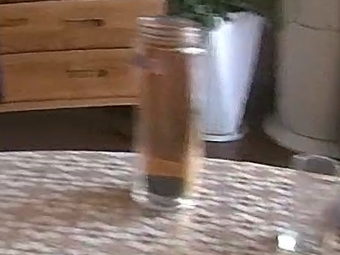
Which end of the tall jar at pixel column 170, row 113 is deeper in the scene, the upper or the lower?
the lower end
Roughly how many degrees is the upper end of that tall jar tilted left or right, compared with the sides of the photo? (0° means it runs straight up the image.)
right by 4°
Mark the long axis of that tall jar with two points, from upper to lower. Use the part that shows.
column 173, row 17 and column 161, row 210
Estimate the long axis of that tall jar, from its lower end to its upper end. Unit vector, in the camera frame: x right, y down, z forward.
(0.10, -0.91, -0.39)
